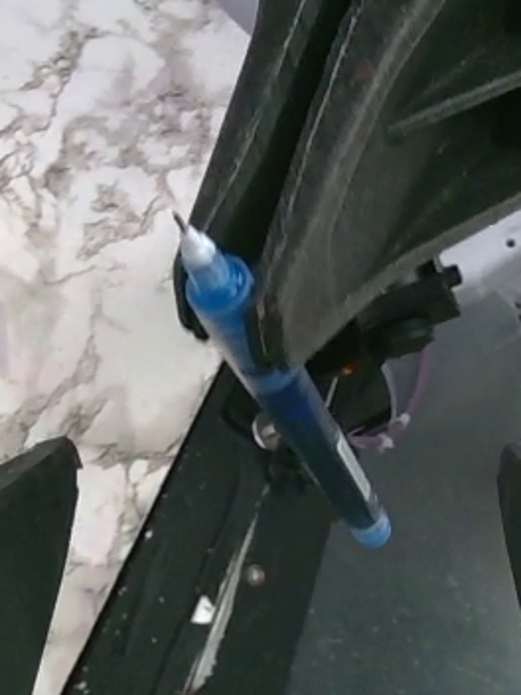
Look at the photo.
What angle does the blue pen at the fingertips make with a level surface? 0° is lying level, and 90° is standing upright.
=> 32 degrees.
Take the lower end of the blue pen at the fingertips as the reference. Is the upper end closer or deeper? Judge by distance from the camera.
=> Closer.
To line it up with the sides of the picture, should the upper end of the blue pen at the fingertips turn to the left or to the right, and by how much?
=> Turn it right by 35 degrees.
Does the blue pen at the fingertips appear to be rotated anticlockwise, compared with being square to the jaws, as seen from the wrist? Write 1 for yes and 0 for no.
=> 1
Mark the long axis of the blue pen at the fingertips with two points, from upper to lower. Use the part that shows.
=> (165, 225) and (387, 541)
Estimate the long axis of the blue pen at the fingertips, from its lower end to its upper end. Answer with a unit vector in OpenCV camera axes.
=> x=-0.33, y=-0.49, z=-0.80
